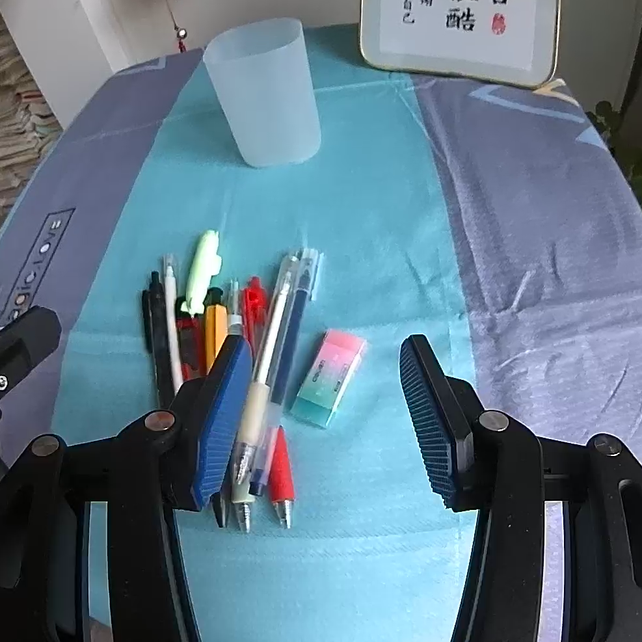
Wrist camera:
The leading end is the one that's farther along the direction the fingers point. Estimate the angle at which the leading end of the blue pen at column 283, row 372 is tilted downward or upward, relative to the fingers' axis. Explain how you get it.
Ends: upper column 313, row 248; lower column 254, row 495
Axis, lower to upper (right, down, forward): (0.17, -0.84, 0.51)
Fingers: (0.01, -0.44, 0.90)
Result: upward by 32°
